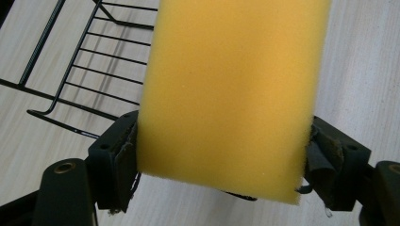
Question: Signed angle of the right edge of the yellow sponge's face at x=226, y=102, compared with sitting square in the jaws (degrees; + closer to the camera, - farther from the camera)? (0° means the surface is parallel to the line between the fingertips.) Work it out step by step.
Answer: Normal (right, down, forward): x=-0.13, y=-0.01, z=-0.99
Line between the fingertips: x=1.00, y=0.00, z=0.00
Result: 7

